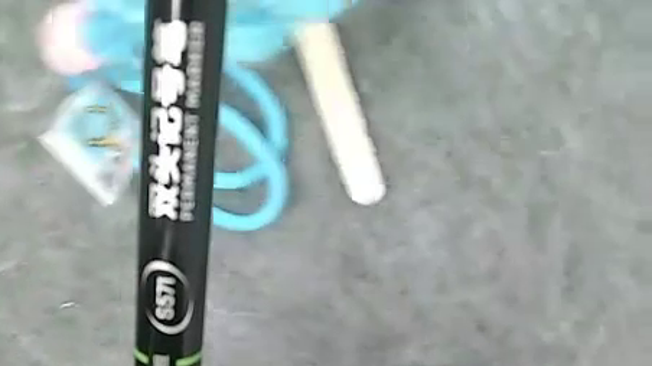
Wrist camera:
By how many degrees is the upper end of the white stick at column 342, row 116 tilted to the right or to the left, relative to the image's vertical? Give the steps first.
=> Ends: upper column 310, row 21; lower column 371, row 204
Result: Left by 18 degrees
